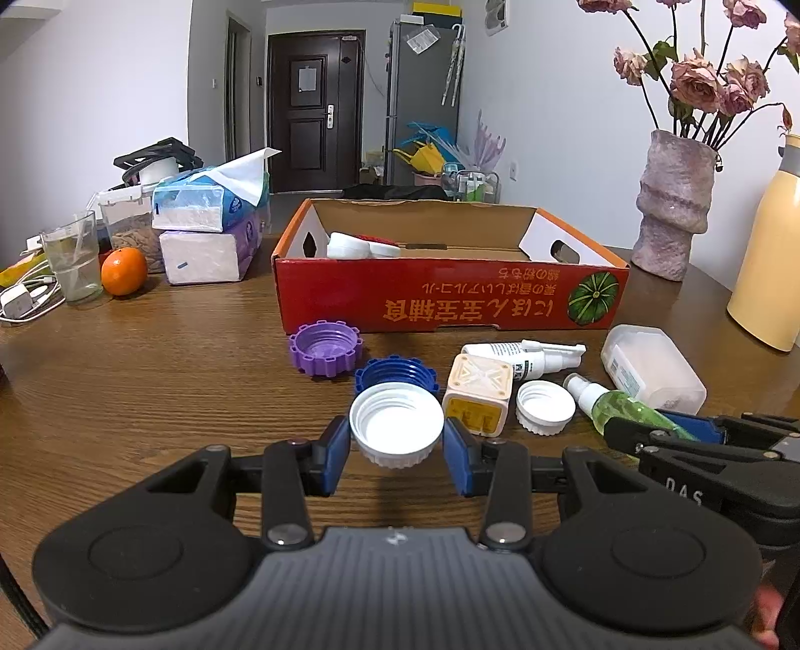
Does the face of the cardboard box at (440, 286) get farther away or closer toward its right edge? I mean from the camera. farther away
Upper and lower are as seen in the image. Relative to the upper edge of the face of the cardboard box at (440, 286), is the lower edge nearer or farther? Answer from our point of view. farther
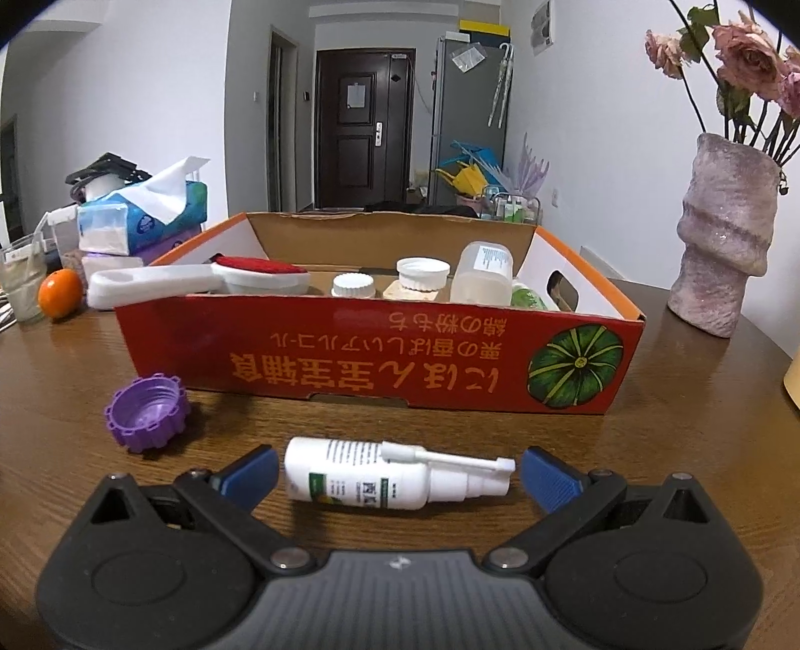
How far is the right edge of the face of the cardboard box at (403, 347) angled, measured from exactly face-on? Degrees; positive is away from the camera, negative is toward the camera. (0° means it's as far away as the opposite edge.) -2
